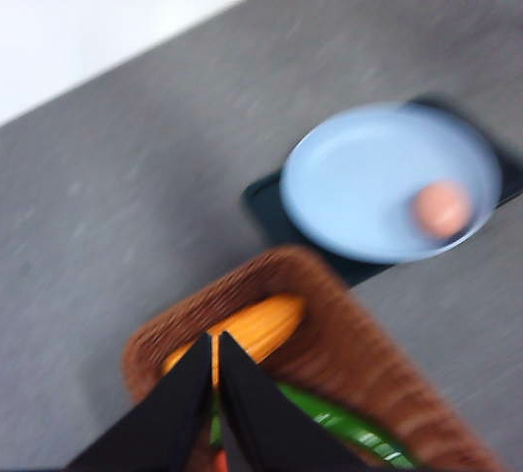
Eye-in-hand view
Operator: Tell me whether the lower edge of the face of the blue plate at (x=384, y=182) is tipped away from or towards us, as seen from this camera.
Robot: Towards.
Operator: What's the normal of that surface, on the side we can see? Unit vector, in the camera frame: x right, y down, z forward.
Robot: [-0.13, -0.51, -0.85]
